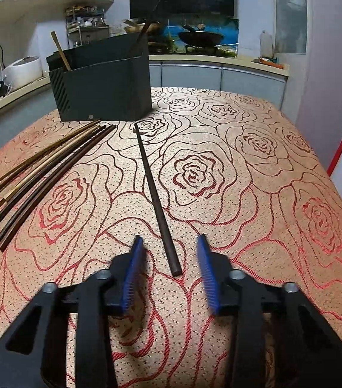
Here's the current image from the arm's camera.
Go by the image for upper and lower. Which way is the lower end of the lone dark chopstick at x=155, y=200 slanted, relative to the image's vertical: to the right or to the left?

To the right

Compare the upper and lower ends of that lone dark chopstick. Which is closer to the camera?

The lower end

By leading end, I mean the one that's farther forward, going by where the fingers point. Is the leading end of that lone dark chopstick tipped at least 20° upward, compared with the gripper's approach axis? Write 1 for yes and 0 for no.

1

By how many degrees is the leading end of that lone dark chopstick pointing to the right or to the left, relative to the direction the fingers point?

16° to the left

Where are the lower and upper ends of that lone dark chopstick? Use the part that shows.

x=178, y=276 and x=135, y=123

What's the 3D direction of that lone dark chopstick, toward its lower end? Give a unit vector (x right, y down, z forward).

x=0.25, y=0.67, z=-0.70

